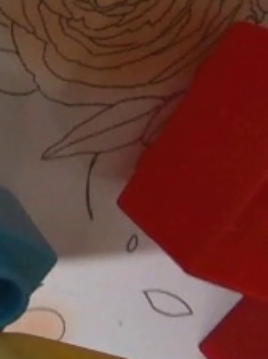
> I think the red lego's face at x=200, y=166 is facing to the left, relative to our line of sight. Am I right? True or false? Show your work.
Normal (right, down, forward): x=-0.74, y=-0.26, z=-0.62
Result: true
